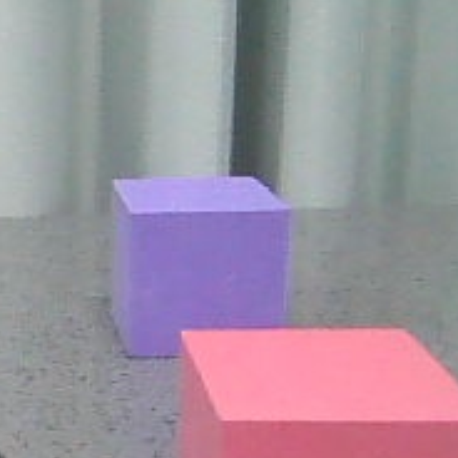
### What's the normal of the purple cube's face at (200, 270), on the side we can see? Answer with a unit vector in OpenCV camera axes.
(0.22, 0.28, -0.93)

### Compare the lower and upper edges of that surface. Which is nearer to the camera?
the upper edge

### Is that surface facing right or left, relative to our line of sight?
right

